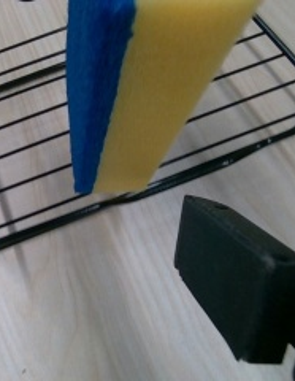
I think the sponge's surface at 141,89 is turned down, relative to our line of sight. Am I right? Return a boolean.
true
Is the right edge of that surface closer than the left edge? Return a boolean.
false
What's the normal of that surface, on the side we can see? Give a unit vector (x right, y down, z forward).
x=0.18, y=0.91, z=-0.37
